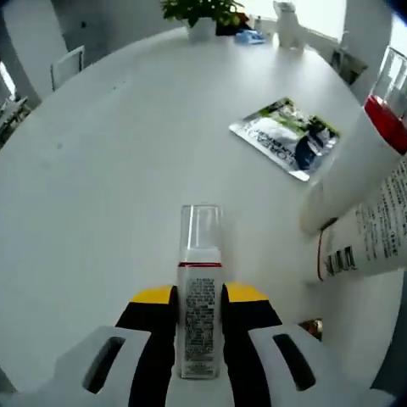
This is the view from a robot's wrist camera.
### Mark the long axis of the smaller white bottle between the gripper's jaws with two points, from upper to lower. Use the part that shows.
198,205 and 200,378

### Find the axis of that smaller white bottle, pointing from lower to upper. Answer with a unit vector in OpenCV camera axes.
x=-0.04, y=-0.93, z=0.37

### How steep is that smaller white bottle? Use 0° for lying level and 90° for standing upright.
6 deg

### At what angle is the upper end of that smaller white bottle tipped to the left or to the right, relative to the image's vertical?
left by 1 deg

